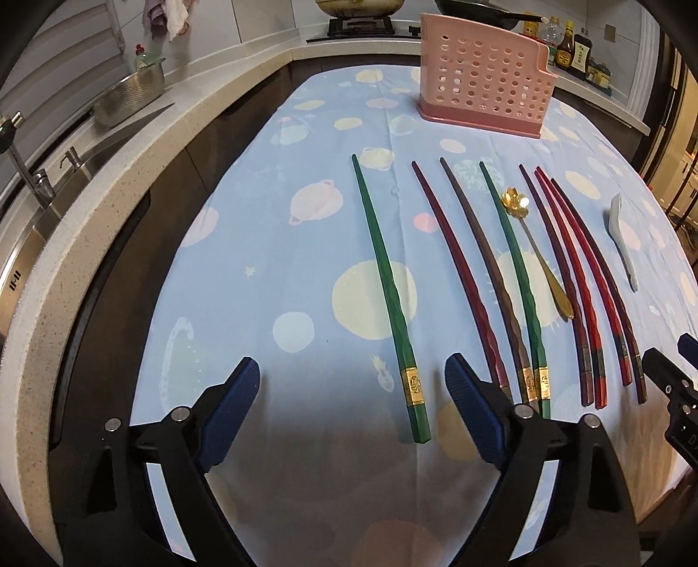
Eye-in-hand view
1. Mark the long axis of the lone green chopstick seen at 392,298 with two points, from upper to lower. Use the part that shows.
353,155 and 423,443
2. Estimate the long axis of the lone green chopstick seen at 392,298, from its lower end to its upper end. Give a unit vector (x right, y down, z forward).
x=-0.13, y=-0.83, z=0.54
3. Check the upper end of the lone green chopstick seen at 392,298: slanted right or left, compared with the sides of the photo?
Left.
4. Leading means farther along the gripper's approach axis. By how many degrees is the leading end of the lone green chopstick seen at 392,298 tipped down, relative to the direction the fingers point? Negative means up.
-42
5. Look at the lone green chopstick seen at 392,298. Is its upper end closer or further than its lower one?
Further.
